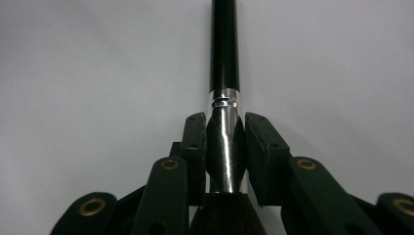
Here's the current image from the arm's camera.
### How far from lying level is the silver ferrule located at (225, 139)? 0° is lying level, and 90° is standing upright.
0 deg

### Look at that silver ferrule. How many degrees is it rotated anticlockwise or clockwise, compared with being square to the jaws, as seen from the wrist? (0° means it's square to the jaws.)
Clockwise by 2 deg

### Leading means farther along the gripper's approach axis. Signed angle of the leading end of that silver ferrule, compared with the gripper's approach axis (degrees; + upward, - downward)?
51

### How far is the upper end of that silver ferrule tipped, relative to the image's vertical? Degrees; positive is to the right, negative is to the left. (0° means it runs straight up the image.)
0

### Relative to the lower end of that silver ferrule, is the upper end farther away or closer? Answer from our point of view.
Farther away

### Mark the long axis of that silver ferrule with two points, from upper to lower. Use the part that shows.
(225, 88) and (226, 192)

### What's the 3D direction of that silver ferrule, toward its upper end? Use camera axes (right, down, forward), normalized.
[0.02, -0.93, 0.36]

